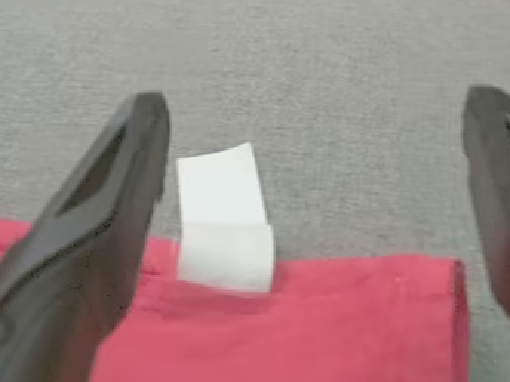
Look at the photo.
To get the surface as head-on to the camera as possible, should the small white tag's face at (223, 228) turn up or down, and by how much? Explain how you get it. Normal (right, down, forward): [-0.03, -0.74, -0.67]
Result: turn it 45 degrees down
